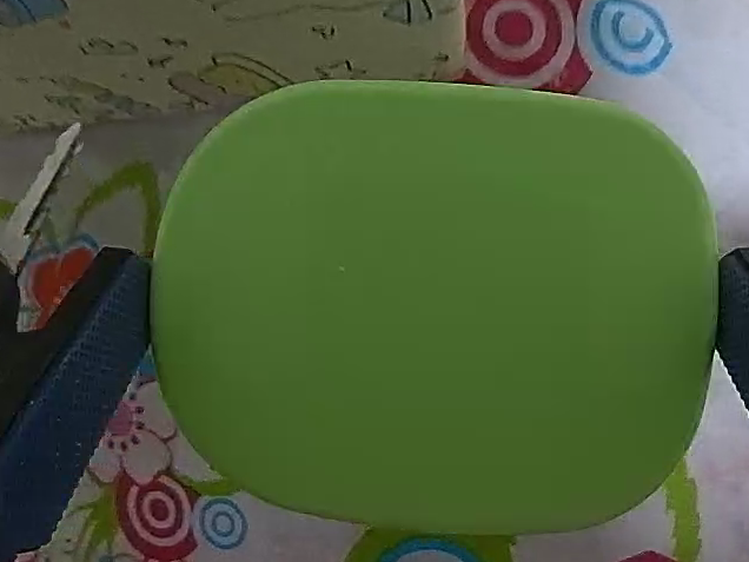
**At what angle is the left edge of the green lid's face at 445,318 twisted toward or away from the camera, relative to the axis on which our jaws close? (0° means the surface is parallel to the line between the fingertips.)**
3° away from the camera.

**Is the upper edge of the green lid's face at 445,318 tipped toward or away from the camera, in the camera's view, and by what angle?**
7° toward the camera.

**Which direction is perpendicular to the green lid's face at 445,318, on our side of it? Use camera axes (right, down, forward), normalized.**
(-0.12, 0.07, -0.99)

